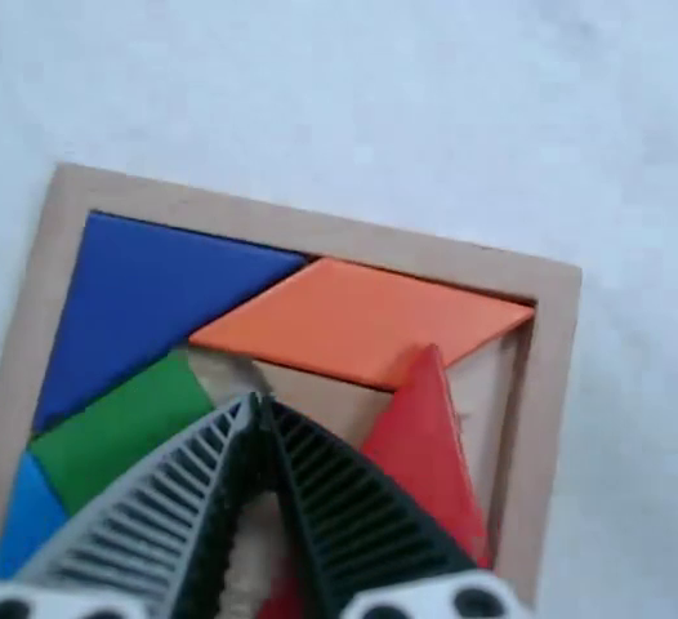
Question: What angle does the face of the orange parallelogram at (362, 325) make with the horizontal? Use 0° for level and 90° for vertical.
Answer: 1 deg

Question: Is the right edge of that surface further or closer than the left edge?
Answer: further

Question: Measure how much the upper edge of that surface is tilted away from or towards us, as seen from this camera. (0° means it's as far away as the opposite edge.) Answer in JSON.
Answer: {"direction": "away", "degrees": 8}

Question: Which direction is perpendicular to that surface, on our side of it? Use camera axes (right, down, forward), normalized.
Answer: (0.12, -0.16, -0.98)

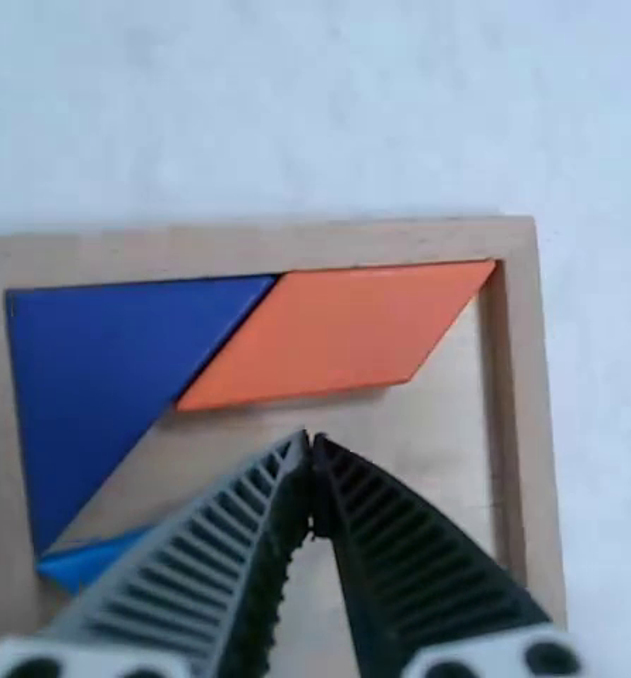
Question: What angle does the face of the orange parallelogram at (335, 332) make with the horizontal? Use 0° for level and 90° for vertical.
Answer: 2 deg

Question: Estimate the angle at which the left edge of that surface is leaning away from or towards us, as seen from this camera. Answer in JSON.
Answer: {"direction": "towards", "degrees": 17}

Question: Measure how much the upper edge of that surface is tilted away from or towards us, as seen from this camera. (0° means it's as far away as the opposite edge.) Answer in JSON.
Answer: {"direction": "away", "degrees": 3}

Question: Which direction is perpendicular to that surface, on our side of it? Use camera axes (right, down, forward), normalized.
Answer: (0.27, -0.04, -0.96)

